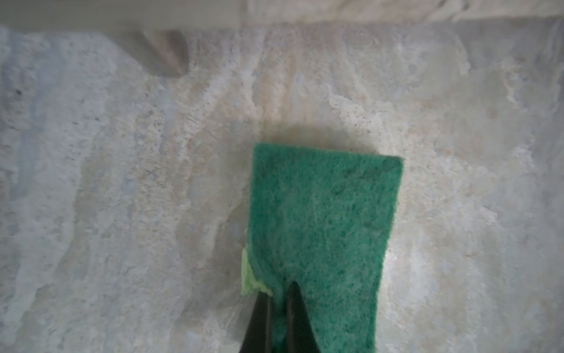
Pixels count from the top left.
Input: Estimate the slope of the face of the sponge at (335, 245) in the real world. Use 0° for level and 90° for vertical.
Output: 3 deg.
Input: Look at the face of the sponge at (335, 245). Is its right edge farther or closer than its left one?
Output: Farther.
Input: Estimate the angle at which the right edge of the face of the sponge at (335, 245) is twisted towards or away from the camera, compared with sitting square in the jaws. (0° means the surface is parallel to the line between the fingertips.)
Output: 7 deg away.
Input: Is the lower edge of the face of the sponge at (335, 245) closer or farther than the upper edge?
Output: Farther.
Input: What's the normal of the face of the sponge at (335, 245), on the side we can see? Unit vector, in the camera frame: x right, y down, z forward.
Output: (0.15, 0.12, -0.98)
